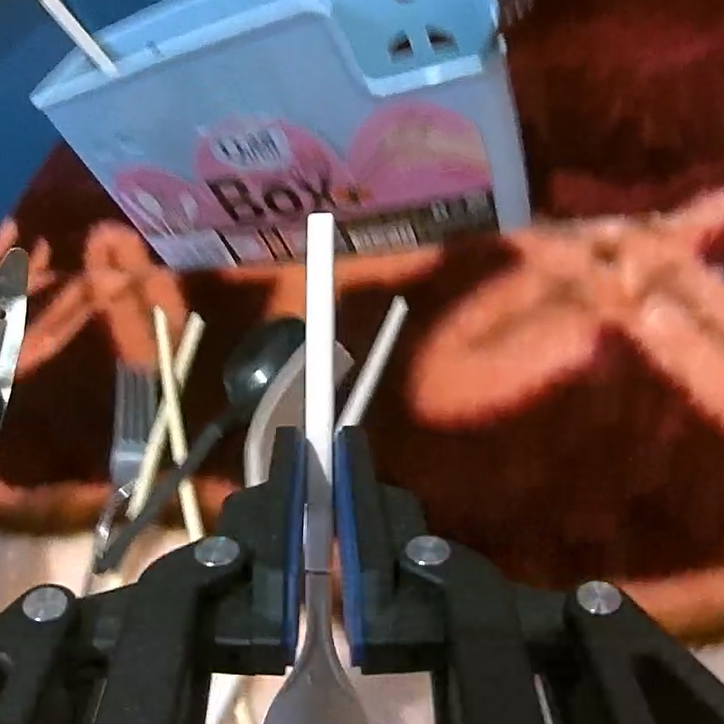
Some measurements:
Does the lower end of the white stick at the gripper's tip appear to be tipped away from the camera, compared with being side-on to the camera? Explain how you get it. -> Ends: lower (321, 574); upper (318, 213)
Axis, upper to lower (right, down, forward): [0.04, 0.93, -0.37]
Result: no
